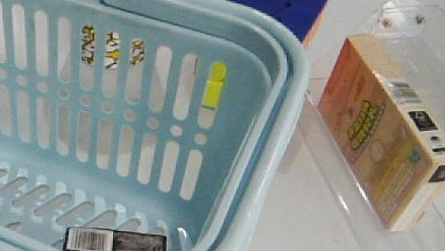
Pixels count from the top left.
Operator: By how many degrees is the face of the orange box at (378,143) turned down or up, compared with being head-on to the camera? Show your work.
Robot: Normal (right, down, forward): (-0.94, 0.06, -0.35)
Result: Down by 5°
